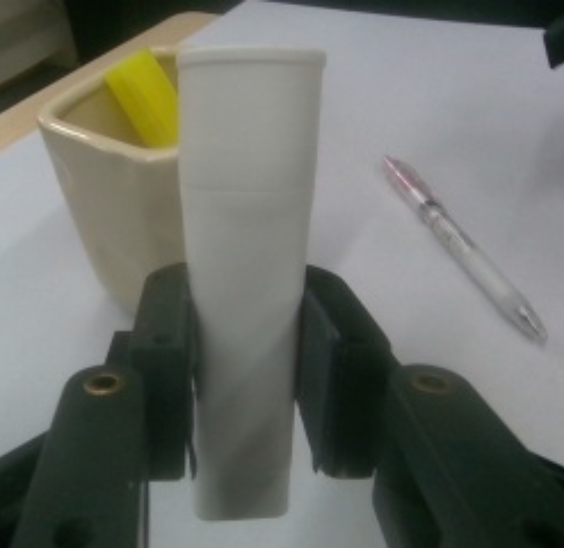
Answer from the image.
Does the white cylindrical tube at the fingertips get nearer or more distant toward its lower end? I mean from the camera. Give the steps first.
Ends: lower 246,521; upper 247,46
Axis, upper to lower (right, down, forward): x=-0.02, y=0.96, z=0.30
Result: More distant.

